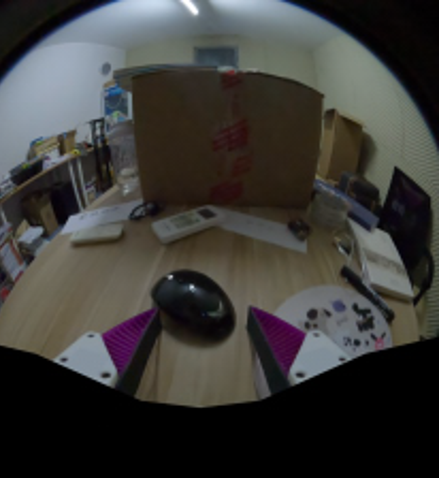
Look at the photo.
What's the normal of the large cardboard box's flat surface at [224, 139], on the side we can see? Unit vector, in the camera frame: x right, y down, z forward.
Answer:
(0.05, 0.60, -0.80)
